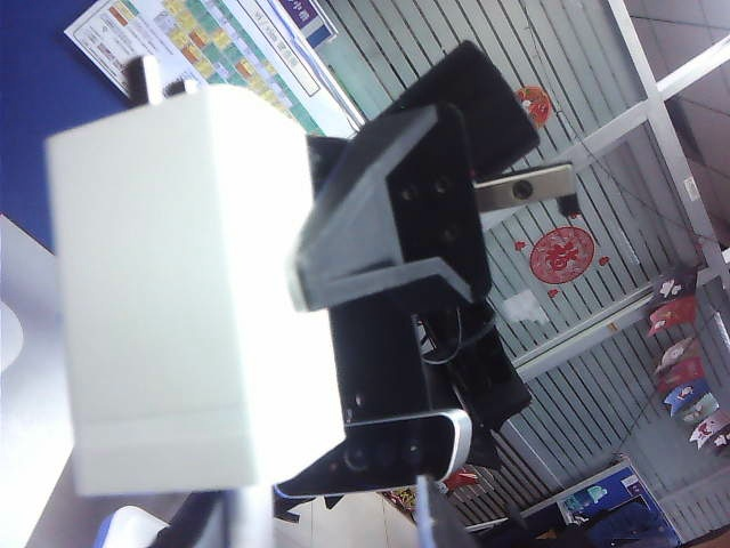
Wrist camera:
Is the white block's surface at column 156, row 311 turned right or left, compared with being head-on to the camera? Left.
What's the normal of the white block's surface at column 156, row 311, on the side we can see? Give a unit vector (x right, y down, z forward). x=-0.28, y=-0.05, z=-0.96
